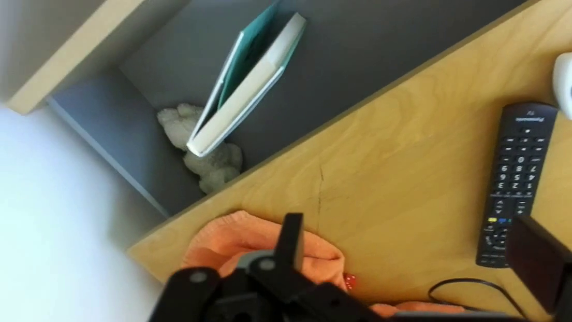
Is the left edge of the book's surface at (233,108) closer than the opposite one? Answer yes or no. No
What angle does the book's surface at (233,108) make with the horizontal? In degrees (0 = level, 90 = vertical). 11°
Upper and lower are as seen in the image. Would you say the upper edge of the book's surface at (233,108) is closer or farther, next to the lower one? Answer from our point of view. Closer
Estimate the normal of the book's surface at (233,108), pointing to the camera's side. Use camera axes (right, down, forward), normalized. [-0.38, 0.35, -0.86]
